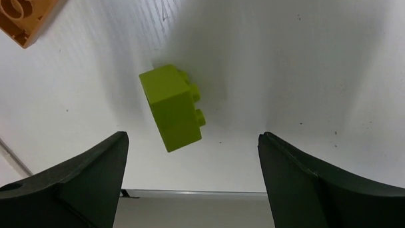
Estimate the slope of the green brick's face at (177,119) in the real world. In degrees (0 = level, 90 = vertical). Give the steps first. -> Normal (right, down, forward): (0.27, 0.57, -0.78)
Up: (-0.20, 0.63, -0.75)
Result: 28 deg
